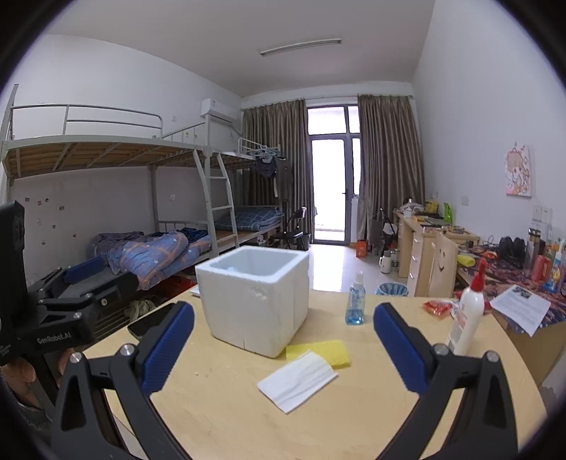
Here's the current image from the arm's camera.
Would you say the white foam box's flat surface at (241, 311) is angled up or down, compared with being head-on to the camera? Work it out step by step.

Normal (right, down, forward): x=-0.40, y=0.17, z=-0.90
Result: down

